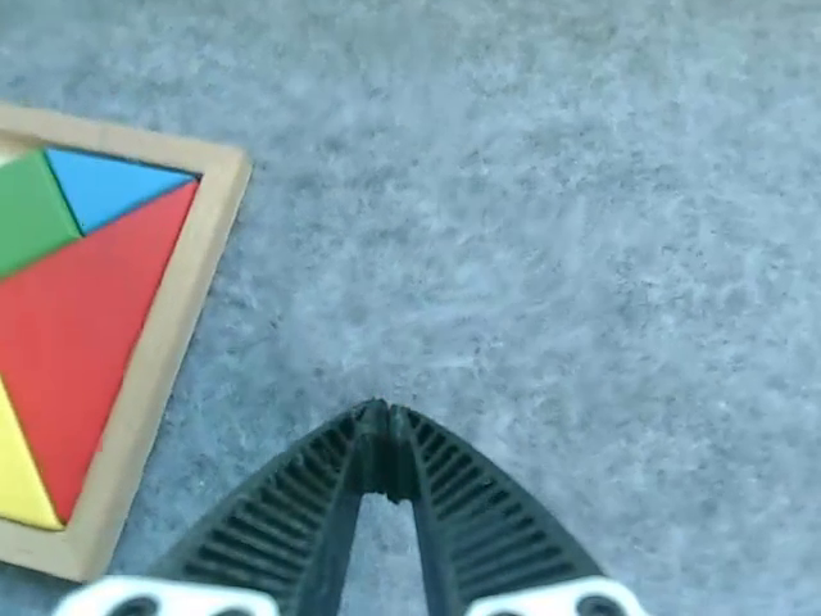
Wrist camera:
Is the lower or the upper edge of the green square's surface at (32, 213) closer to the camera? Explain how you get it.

Normal (right, down, forward): (-0.02, -0.36, -0.93)
Result: the lower edge

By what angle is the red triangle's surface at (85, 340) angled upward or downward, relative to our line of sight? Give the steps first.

Normal (right, down, forward): (0.01, -0.33, -0.94)
Result: upward by 18 degrees

